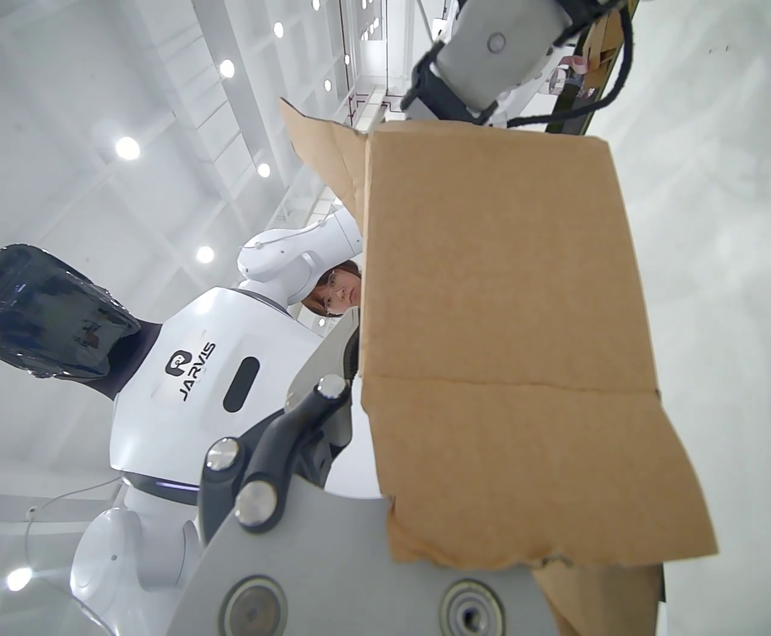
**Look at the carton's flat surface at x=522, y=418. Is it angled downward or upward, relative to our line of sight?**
Up

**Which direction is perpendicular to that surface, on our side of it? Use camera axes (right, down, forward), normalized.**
[0.03, -0.44, -0.90]

